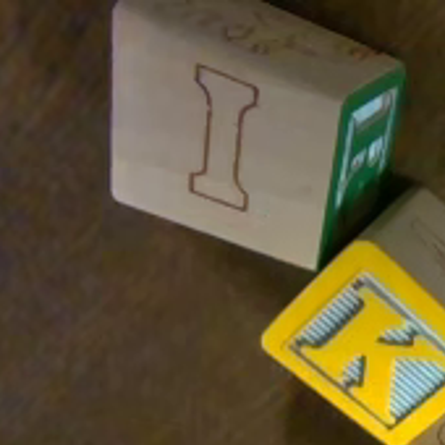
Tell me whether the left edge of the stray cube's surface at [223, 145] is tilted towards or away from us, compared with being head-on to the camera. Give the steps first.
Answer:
Normal (right, down, forward): (-0.43, 0.36, -0.83)
Result: Away
